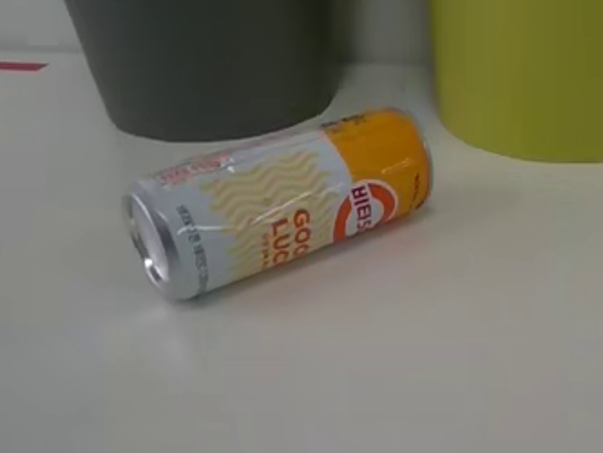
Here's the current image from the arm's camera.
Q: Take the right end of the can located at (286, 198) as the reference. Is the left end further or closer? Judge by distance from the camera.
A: closer
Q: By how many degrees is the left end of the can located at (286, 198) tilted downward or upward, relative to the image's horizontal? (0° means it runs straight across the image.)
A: downward by 19°
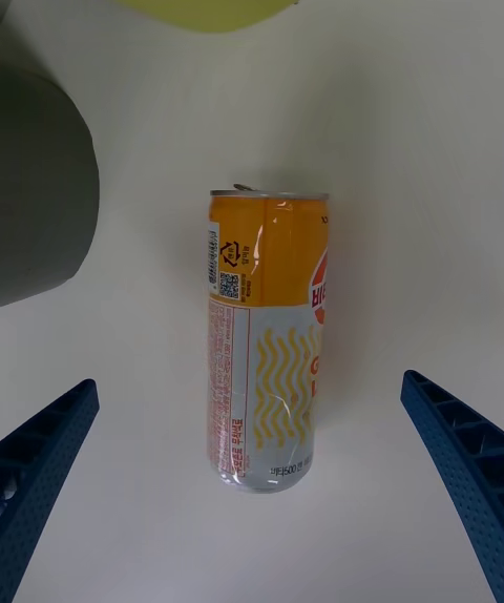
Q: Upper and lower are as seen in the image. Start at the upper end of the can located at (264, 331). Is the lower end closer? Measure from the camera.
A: nope
